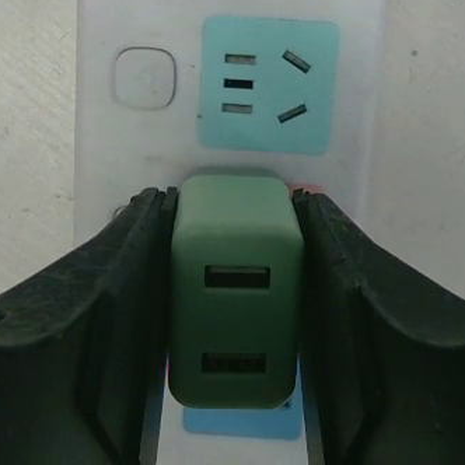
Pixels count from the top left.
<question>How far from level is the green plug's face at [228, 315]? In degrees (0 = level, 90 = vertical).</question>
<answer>4°.</answer>
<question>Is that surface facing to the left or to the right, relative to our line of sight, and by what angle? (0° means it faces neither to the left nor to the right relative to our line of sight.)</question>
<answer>0°.</answer>
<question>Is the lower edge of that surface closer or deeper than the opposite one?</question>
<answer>Deeper.</answer>
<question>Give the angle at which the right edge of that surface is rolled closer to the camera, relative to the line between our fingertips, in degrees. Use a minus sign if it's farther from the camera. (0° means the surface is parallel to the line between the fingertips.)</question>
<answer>-2</answer>
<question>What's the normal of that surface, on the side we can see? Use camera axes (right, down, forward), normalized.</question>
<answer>[0.01, 0.32, -0.95]</answer>
